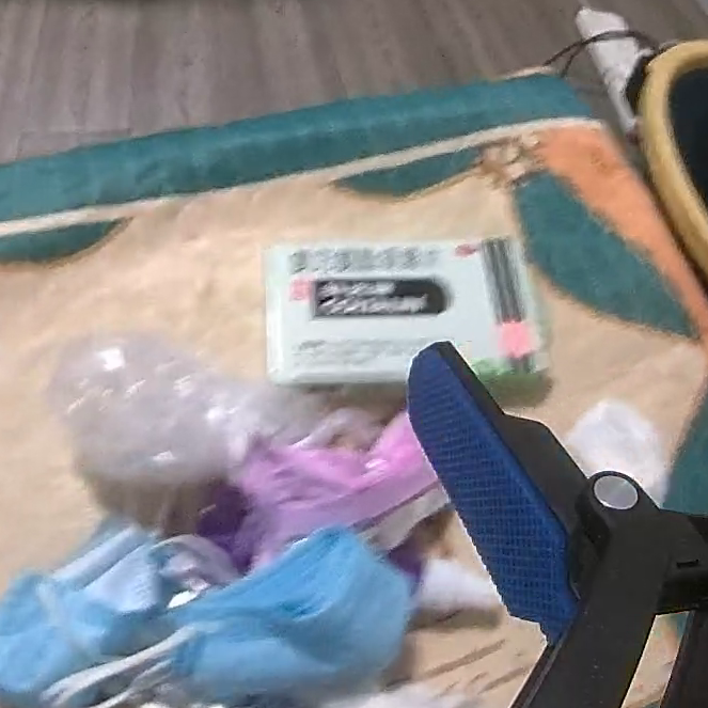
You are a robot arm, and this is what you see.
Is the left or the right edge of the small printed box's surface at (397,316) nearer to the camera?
left
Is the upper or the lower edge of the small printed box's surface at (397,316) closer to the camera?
lower
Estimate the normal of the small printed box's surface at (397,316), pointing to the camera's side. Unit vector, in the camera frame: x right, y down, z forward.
x=0.20, y=-0.39, z=-0.90
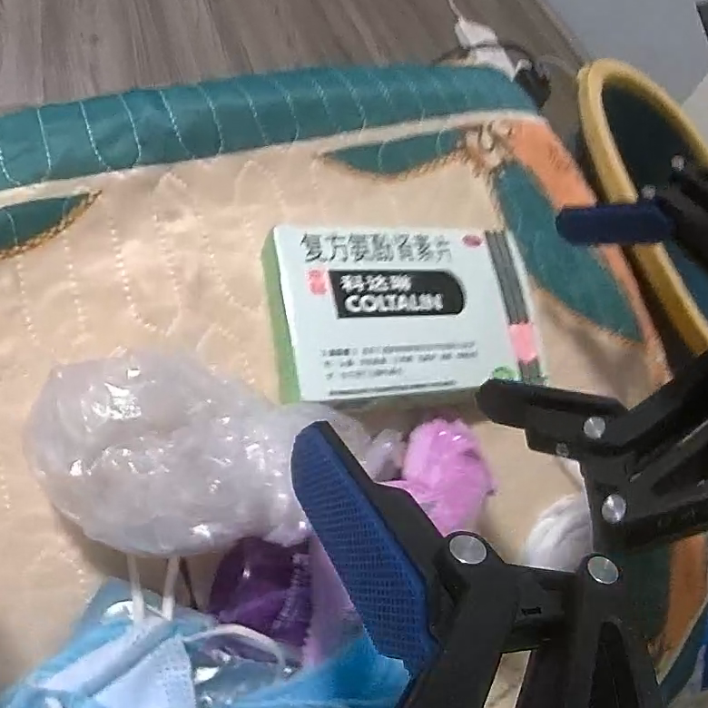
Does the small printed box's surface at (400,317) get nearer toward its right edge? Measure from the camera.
no
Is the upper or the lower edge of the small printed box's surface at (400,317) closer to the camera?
lower
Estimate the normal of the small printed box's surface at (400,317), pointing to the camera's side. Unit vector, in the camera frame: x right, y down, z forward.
x=0.44, y=-0.32, z=-0.84
